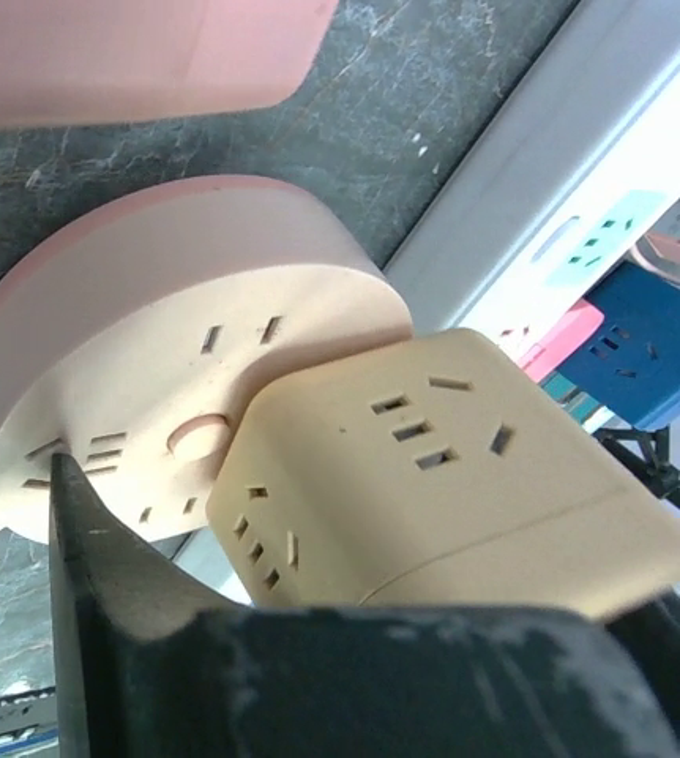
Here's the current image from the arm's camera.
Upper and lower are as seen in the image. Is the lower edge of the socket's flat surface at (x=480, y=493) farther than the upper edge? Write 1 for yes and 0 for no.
0
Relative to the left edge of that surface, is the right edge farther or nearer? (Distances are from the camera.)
farther
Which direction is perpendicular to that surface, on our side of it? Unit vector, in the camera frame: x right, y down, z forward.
x=0.14, y=-0.76, z=-0.63
